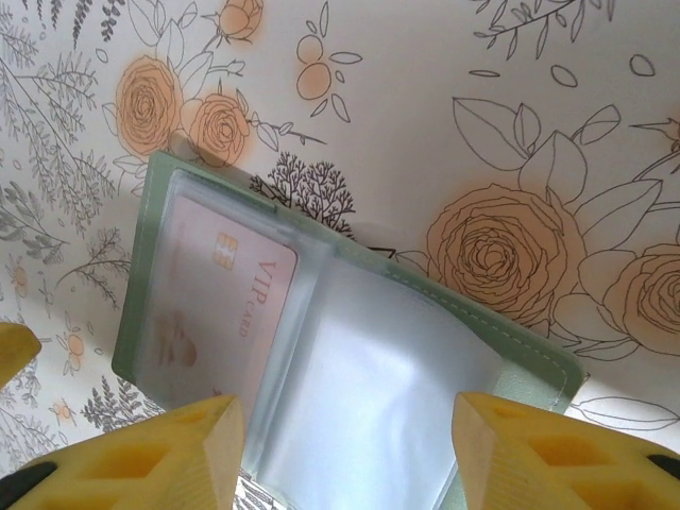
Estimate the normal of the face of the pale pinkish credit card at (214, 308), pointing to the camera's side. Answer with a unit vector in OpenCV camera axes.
(-0.44, 0.14, -0.89)
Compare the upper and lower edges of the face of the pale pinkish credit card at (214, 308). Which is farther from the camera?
lower
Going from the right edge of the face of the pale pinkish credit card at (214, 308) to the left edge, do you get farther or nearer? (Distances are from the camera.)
farther
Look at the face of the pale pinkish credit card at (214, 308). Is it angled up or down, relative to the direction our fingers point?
up
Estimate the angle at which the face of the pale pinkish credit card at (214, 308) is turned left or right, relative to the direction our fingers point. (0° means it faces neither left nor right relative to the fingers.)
27° left
